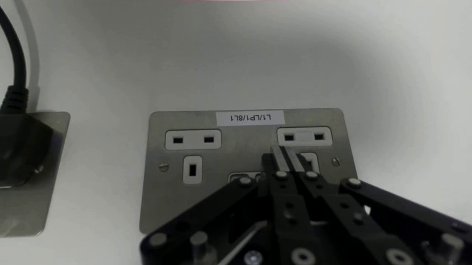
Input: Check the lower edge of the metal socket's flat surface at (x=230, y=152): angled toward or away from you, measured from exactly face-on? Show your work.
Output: Normal (right, down, forward): (0.03, -0.37, -0.93)
Result: toward me
